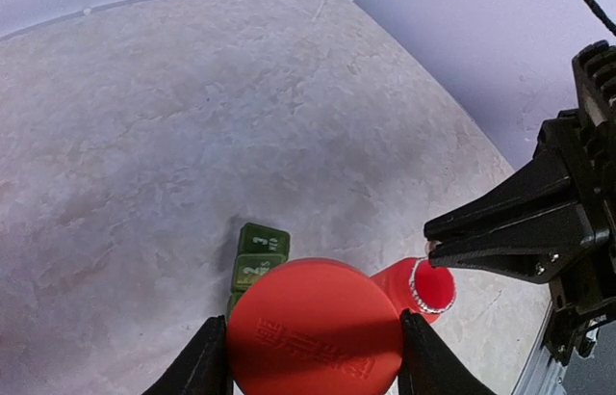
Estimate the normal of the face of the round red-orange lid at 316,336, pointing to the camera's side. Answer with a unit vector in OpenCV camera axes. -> x=-0.02, y=-0.15, z=-0.99
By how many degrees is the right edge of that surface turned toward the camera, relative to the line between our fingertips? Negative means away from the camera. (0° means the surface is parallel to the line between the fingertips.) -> 0
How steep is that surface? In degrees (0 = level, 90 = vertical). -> 30 degrees.
